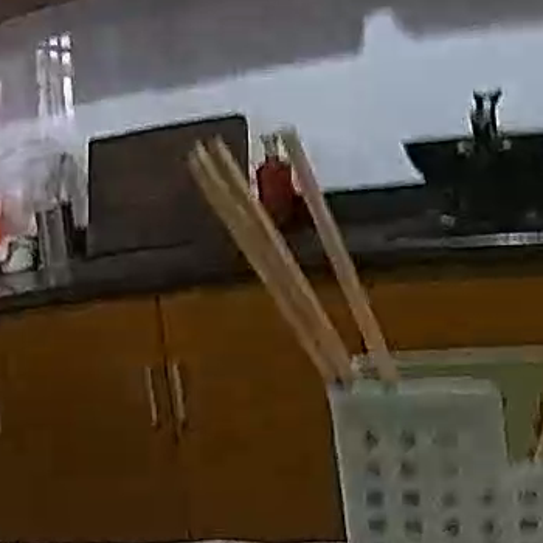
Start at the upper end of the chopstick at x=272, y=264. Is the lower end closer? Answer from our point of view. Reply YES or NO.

NO

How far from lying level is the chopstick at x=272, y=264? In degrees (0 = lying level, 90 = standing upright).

63°

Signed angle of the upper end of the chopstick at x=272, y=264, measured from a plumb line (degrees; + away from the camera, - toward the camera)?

-8

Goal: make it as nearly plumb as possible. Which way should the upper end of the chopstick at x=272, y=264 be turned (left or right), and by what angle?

Turn it right by 26°

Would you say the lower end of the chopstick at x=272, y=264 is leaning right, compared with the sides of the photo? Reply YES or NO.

YES

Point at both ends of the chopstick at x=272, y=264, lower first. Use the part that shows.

x=346, y=383 and x=200, y=144

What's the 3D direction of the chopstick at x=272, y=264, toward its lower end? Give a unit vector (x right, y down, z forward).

(0.52, 0.83, 0.20)

